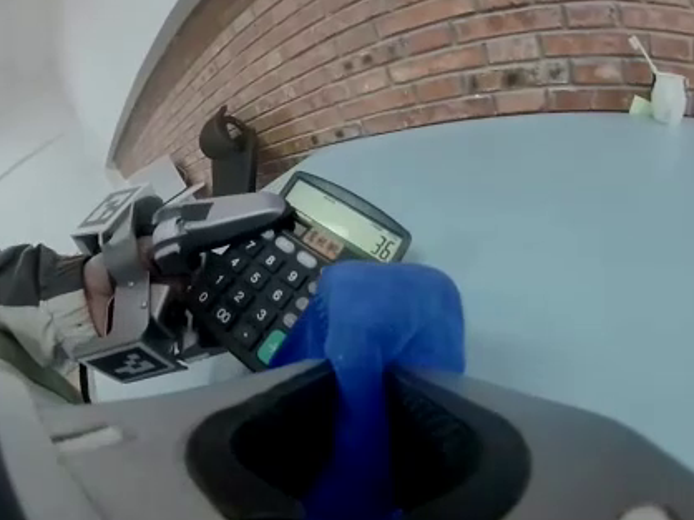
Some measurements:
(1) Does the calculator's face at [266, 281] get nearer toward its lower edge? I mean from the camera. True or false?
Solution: True.
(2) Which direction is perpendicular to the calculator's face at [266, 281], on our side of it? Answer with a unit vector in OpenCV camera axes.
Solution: [0.05, -0.39, -0.92]
